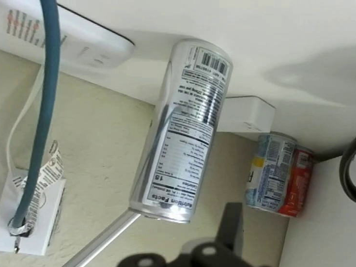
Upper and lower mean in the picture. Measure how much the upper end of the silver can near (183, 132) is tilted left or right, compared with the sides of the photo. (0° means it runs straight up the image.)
15 deg right
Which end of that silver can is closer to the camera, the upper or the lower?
Lower
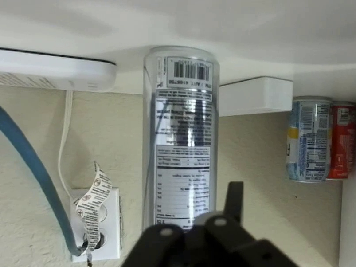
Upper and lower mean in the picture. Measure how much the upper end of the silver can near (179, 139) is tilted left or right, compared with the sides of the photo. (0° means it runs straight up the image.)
1 deg right
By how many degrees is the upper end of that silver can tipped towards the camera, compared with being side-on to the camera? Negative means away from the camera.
0
